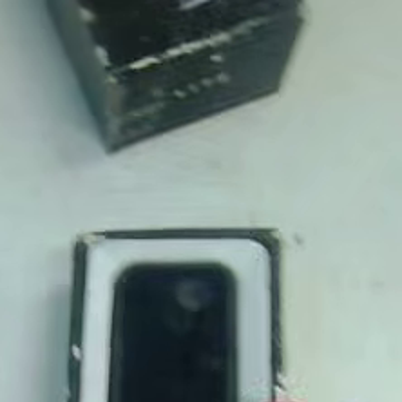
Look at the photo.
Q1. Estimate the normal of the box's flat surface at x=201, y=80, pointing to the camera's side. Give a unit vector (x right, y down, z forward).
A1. [0.44, 0.73, -0.53]

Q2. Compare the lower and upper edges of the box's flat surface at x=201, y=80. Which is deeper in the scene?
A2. The lower edge

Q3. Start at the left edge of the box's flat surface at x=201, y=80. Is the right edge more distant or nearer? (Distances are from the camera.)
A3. More distant

